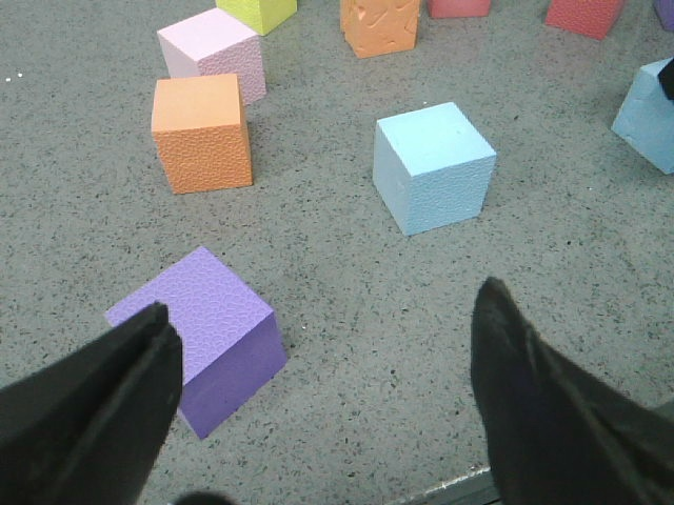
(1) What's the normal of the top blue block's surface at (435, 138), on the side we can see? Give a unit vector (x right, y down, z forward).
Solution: x=-0.02, y=-0.61, z=-0.79
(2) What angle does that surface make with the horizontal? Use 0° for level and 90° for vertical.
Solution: 0°
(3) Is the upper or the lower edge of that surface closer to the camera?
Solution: the lower edge
